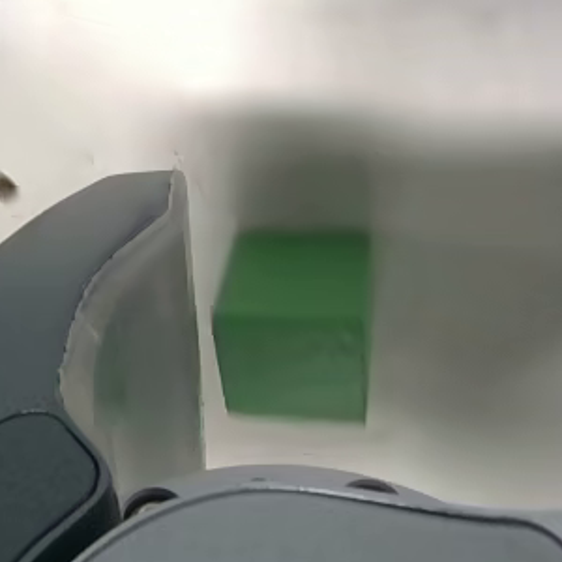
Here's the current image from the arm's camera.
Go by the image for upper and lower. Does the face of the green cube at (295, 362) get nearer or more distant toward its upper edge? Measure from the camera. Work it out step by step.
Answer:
Normal (right, down, forward): [-0.13, 0.62, -0.77]
Result: nearer
